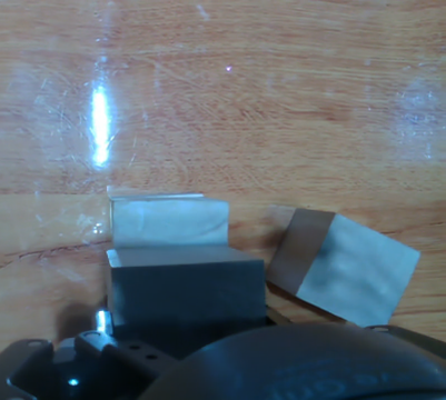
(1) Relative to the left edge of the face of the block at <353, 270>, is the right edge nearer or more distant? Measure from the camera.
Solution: more distant
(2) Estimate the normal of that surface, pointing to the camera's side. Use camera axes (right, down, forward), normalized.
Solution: [0.23, 0.04, -0.97]
